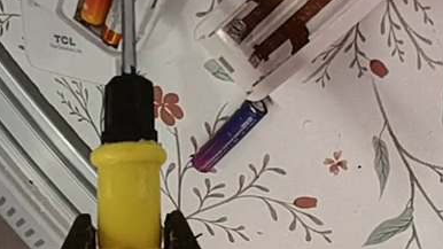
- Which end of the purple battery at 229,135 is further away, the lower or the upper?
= The lower end
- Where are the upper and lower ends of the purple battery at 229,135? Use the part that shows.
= 261,101 and 196,168
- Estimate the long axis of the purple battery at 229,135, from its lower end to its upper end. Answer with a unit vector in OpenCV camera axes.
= [0.58, -0.62, -0.53]
